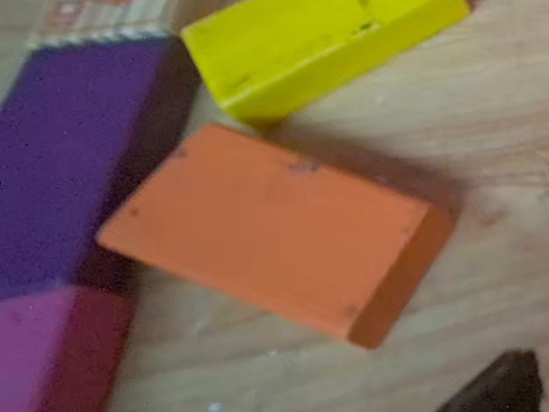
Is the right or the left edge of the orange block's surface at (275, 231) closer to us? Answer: right
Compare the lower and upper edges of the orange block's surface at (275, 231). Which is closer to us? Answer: lower
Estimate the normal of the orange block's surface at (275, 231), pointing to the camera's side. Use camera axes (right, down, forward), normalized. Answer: x=-0.49, y=-0.41, z=-0.77
